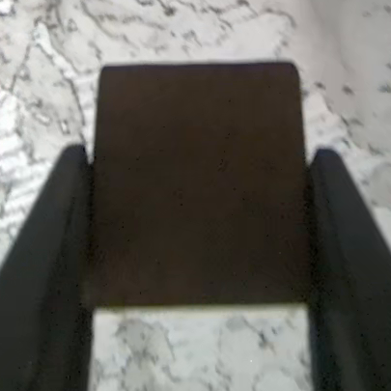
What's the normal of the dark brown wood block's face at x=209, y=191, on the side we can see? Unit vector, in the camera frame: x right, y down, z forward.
x=-0.05, y=-0.07, z=-1.00
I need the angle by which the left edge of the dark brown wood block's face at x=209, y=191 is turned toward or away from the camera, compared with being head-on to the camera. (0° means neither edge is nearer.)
1 degree away from the camera
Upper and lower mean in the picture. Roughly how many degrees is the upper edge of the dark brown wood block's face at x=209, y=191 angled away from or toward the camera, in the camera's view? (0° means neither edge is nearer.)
4 degrees away from the camera
